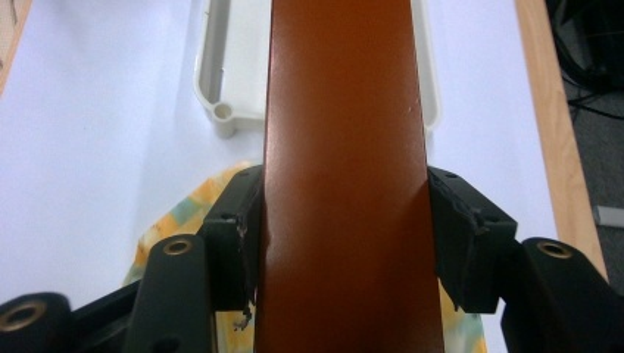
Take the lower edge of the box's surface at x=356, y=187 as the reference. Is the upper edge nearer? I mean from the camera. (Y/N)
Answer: N
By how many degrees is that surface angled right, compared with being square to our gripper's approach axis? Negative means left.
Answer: 2
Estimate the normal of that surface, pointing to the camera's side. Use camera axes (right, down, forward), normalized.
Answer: x=0.04, y=-0.27, z=-0.96
